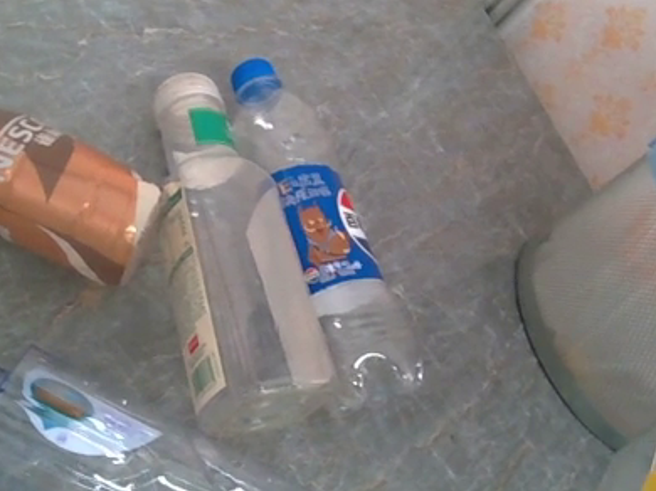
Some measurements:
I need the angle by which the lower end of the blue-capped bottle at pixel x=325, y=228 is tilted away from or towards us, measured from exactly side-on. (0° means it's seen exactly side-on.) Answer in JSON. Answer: {"direction": "towards", "degrees": 26}
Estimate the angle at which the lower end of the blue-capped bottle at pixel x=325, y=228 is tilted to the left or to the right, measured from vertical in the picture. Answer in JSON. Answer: {"direction": "right", "degrees": 23}
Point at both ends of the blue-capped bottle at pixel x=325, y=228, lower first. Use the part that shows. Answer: x=396, y=398 and x=253, y=57
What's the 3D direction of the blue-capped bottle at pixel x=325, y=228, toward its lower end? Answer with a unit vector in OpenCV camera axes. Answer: (0.35, 0.85, -0.38)
